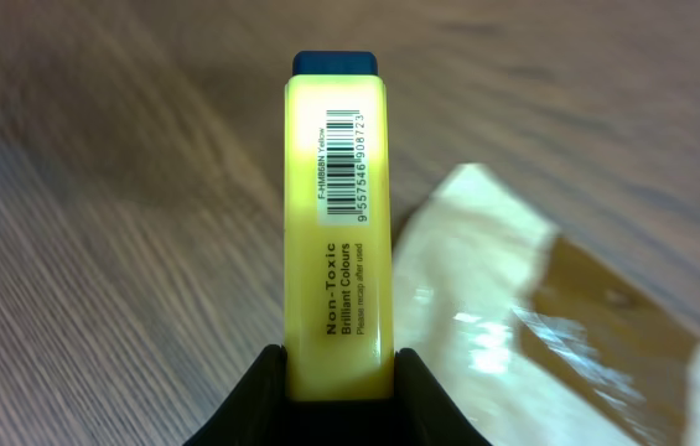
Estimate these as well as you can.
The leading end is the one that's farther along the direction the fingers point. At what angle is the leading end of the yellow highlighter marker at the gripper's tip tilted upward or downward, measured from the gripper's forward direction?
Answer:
54° upward
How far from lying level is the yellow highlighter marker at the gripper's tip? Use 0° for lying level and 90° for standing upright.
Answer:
0°
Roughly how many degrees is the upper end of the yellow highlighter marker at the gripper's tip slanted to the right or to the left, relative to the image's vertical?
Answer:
1° to the left
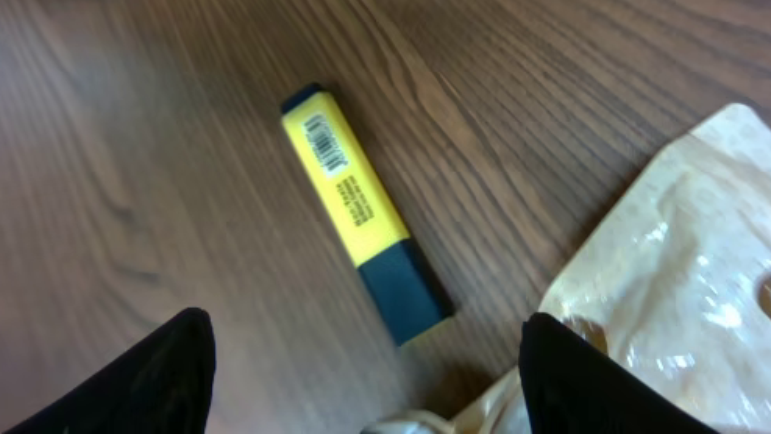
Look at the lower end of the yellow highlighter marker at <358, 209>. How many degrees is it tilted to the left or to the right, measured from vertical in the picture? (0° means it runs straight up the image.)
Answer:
29° to the right
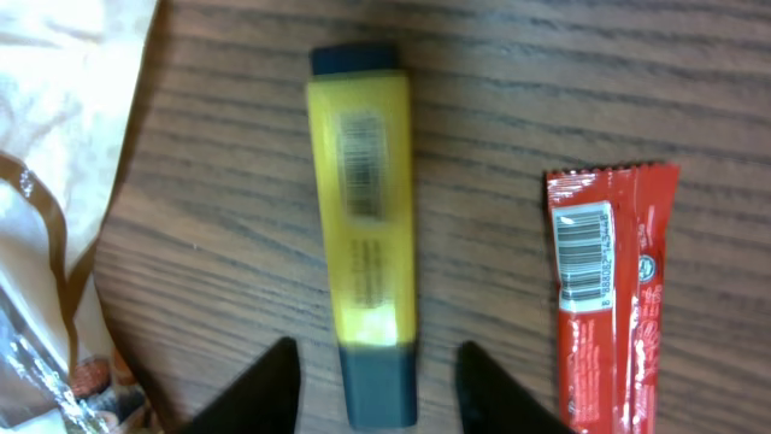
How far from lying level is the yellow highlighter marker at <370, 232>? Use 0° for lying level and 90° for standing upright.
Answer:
0°
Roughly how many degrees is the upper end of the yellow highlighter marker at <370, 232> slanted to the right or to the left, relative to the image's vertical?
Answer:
4° to the left
